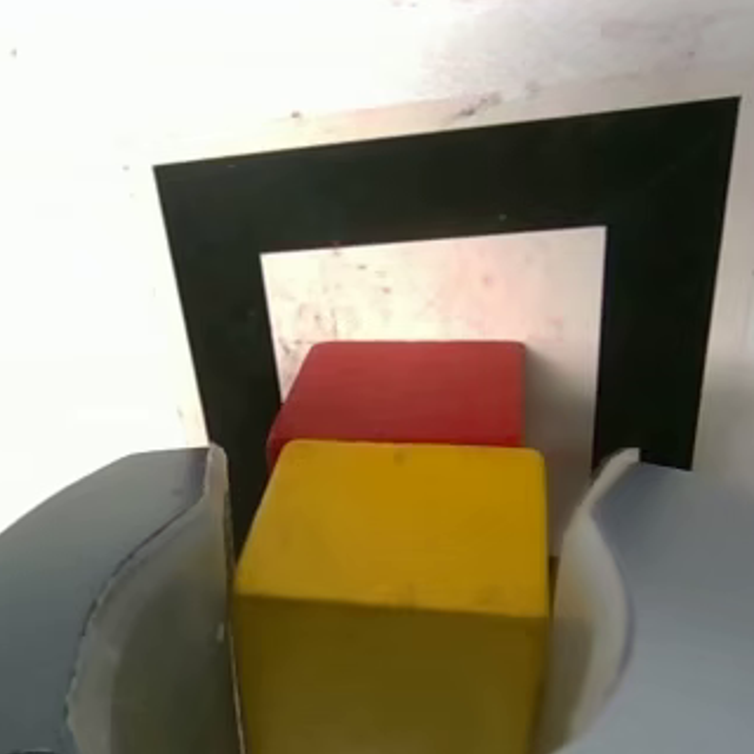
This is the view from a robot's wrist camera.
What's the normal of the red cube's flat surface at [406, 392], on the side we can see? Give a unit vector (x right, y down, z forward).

(-0.03, -0.90, -0.43)

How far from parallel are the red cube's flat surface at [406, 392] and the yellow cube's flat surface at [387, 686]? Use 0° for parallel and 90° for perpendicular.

86 degrees

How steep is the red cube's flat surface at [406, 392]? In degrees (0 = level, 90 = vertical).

90 degrees

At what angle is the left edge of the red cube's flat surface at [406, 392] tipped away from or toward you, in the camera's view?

2 degrees away

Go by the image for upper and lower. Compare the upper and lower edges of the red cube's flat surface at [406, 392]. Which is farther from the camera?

Upper

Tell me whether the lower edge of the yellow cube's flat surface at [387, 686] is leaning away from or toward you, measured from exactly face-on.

Away

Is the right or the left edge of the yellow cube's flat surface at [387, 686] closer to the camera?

Right

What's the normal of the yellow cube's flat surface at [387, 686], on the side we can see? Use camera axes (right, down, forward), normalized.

(-0.14, 0.37, -0.92)

